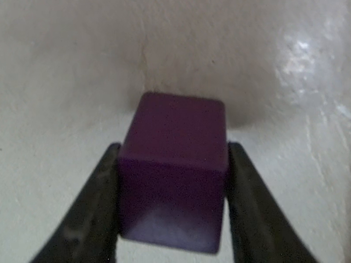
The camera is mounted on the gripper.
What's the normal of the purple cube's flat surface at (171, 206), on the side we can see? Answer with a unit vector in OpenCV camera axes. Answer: (-0.06, 0.57, -0.82)
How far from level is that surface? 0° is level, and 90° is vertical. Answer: 4 degrees
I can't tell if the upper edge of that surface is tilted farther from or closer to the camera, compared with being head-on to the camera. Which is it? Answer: closer to the camera
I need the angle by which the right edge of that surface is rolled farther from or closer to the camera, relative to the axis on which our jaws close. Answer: 3 degrees closer to the camera
